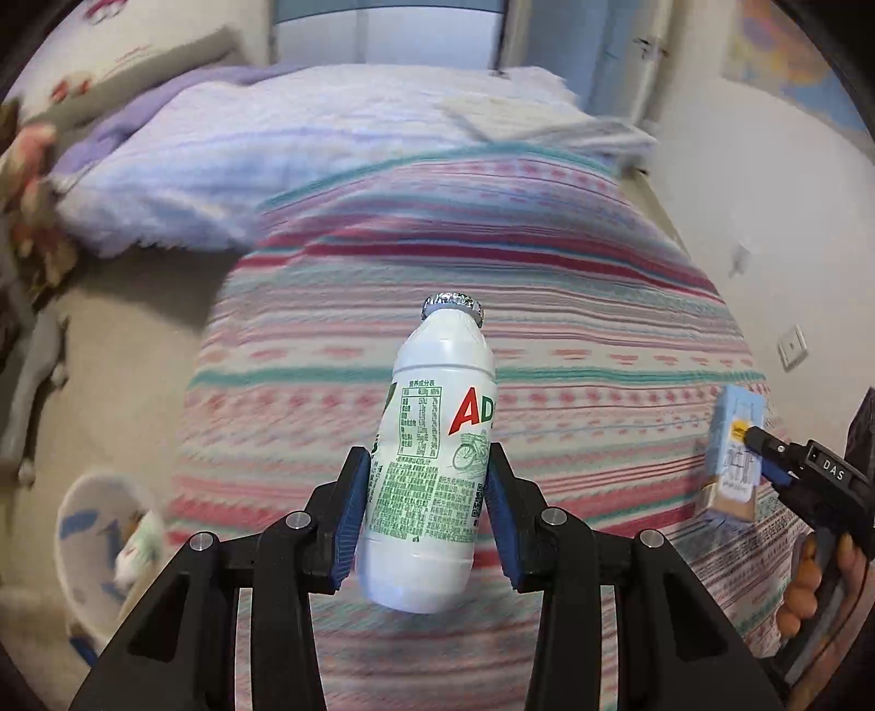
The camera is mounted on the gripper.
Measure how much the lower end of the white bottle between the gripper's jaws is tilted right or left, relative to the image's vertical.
9 degrees left
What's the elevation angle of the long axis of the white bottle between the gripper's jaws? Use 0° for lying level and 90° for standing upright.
9 degrees
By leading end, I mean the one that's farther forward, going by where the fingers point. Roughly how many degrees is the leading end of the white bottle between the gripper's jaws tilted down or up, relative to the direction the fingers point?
49 degrees up
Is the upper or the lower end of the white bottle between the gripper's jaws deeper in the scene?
the upper end
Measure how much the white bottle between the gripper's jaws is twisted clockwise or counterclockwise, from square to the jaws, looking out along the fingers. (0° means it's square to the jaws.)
12 degrees clockwise
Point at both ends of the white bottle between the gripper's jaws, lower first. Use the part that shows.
404,611 and 456,293
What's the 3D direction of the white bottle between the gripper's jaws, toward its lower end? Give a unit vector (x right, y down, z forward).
(-0.15, 0.87, -0.46)
